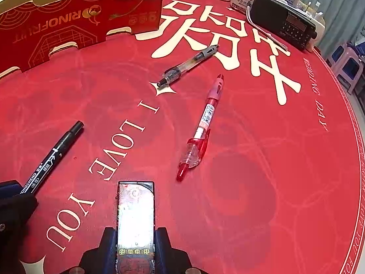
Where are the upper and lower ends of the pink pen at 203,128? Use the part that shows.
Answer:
221,74 and 181,182
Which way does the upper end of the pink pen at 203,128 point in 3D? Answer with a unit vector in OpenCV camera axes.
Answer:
x=0.33, y=-0.75, z=0.58
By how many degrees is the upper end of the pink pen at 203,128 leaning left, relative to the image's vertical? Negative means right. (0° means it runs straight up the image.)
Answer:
-20
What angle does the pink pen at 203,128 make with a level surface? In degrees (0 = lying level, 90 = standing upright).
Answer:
3°
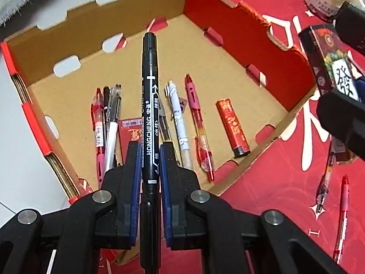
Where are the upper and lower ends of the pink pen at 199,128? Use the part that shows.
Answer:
187,74 and 209,182
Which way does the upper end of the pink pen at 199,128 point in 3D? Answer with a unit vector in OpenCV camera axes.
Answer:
x=-0.16, y=-0.93, z=0.33
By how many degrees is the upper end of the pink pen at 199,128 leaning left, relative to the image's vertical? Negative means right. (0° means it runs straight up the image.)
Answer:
12
